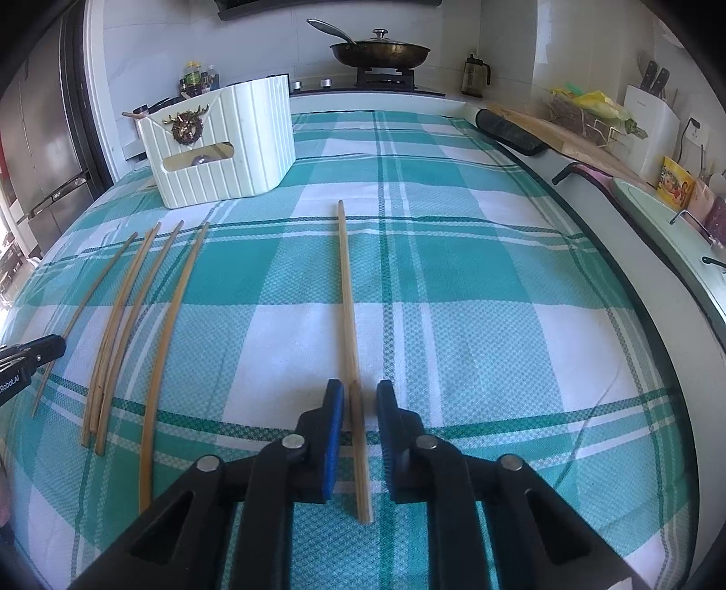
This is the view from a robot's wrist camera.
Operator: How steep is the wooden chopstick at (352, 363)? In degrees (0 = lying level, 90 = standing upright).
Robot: 0 degrees
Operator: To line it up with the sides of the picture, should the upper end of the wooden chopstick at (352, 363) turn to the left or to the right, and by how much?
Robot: Turn it 5 degrees to the right
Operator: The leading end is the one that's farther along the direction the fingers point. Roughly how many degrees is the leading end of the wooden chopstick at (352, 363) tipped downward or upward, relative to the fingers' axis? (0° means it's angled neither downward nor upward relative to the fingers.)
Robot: 36 degrees upward
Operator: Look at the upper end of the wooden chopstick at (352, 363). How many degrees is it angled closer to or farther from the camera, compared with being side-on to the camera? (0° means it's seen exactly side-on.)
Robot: 43 degrees farther from the camera
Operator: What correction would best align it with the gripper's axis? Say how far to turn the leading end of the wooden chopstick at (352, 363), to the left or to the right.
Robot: Turn it 6 degrees to the right
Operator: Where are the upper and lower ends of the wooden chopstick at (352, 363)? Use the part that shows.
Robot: (341, 200) and (366, 524)
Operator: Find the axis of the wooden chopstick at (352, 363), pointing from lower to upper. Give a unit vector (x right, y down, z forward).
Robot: [-0.09, -0.73, 0.68]
